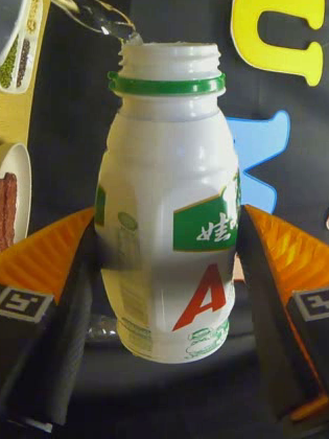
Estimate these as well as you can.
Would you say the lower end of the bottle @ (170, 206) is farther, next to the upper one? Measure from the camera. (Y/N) Y
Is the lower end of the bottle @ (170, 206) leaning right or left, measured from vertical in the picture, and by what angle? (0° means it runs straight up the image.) 1° right
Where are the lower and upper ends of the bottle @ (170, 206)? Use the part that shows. (175, 363) and (166, 43)
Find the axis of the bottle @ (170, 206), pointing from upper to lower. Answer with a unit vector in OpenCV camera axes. x=0.02, y=0.90, z=0.44
